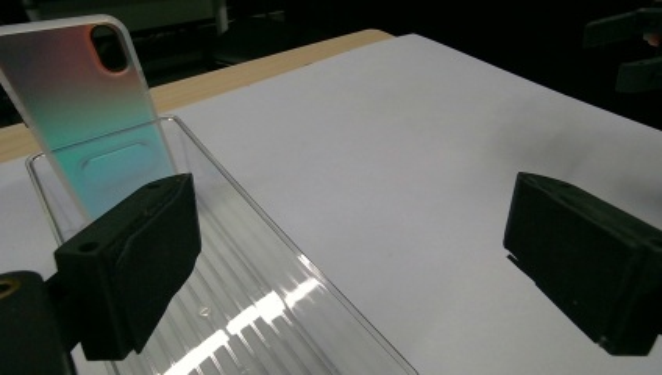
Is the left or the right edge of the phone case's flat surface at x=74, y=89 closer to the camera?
The left edge.

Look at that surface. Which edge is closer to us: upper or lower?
The upper edge.

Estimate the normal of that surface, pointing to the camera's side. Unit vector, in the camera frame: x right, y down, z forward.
x=0.67, y=0.47, z=-0.57

